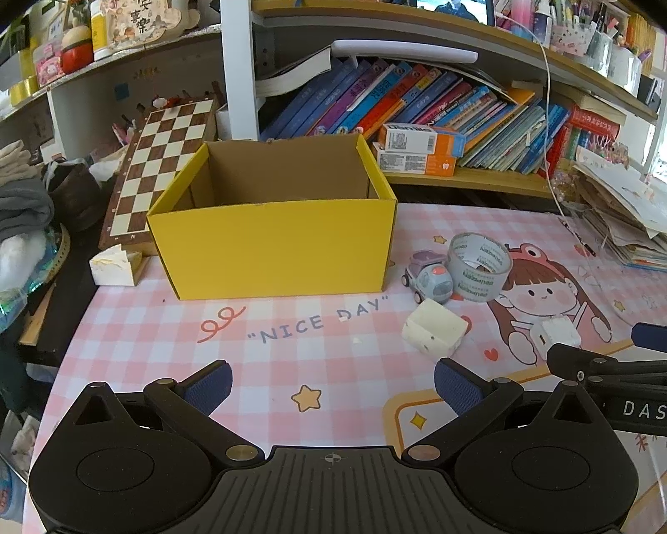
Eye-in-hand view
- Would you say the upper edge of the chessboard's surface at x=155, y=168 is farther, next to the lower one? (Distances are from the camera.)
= yep
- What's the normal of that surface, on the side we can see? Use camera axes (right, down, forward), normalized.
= (0.04, -0.34, -0.94)
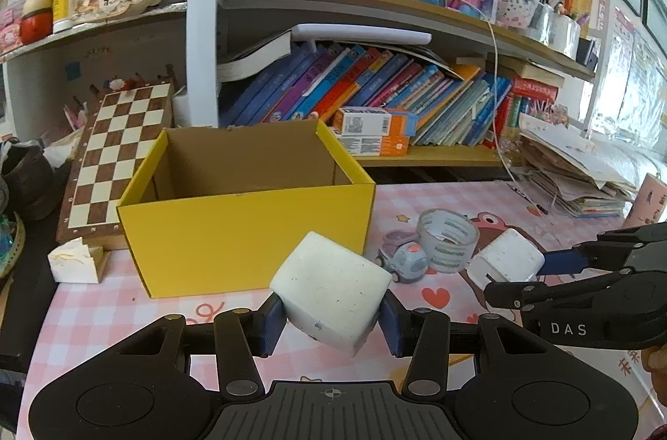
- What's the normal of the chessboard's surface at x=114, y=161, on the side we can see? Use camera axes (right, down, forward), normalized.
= (0.19, -0.44, -0.88)
